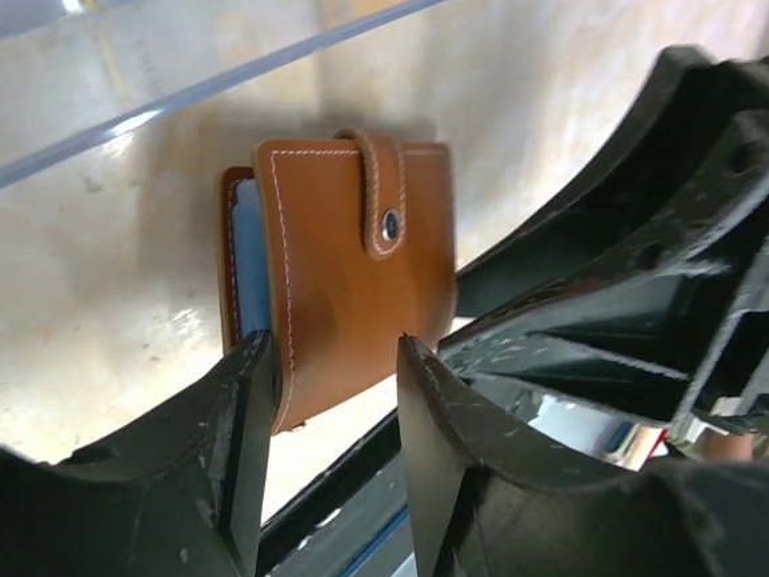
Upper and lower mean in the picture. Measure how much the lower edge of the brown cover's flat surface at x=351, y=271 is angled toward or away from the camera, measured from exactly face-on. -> away from the camera by 2 deg
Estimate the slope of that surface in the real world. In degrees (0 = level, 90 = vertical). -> 23 deg
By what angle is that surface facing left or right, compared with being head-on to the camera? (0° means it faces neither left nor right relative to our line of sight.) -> right by 52 deg
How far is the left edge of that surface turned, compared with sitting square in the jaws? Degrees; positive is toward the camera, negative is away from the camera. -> 51
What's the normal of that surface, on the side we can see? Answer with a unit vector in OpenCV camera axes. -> (0.83, 0.04, -0.56)
